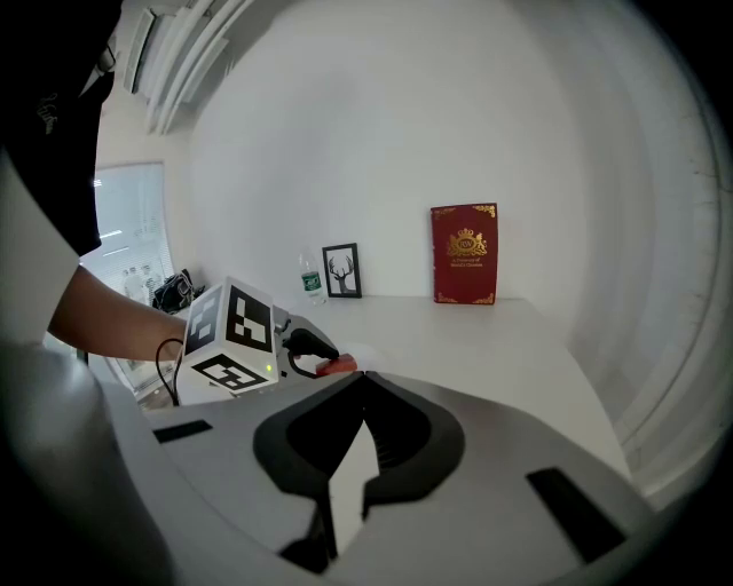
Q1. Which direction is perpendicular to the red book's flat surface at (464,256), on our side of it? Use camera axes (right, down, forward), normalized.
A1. (-0.47, 0.32, -0.82)

